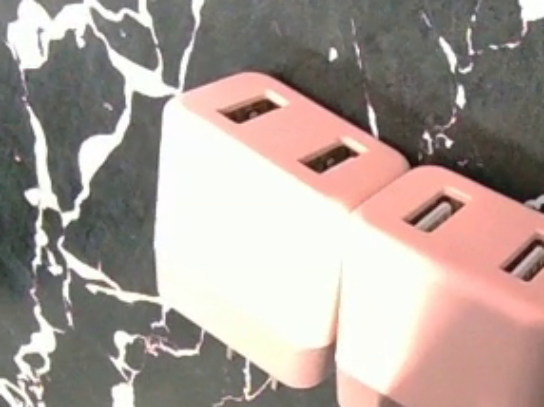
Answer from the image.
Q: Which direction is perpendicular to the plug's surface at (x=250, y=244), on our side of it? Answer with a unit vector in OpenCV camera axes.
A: x=-0.63, y=0.29, z=-0.72
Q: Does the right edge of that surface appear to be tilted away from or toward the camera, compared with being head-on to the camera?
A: toward the camera
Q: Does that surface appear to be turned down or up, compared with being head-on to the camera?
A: down
